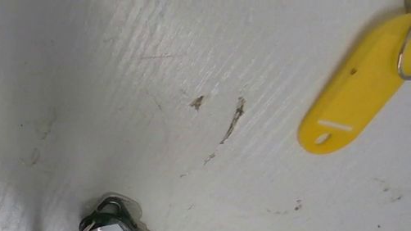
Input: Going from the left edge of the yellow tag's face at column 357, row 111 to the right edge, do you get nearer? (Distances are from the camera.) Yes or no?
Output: no
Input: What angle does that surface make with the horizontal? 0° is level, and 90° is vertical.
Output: 6 degrees
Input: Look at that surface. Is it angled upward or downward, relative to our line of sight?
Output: downward
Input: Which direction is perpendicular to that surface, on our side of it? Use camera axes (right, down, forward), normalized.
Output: [0.28, 0.48, -0.83]
